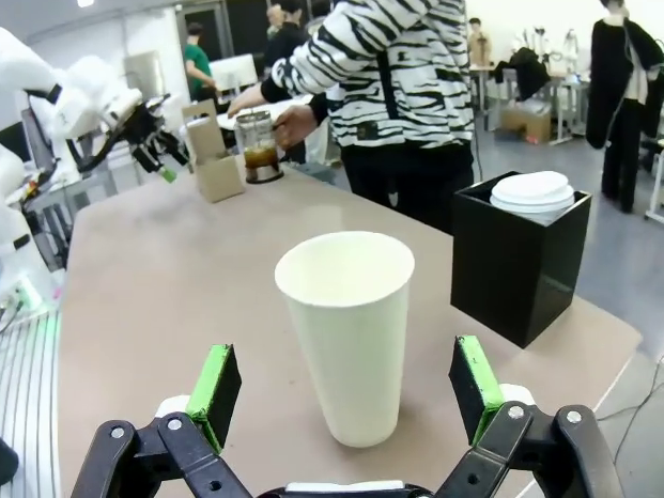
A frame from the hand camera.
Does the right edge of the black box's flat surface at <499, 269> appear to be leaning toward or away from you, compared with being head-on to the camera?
Toward
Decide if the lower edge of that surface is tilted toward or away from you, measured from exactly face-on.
Away
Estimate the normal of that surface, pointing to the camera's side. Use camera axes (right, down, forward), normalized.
(-0.83, 0.36, -0.42)
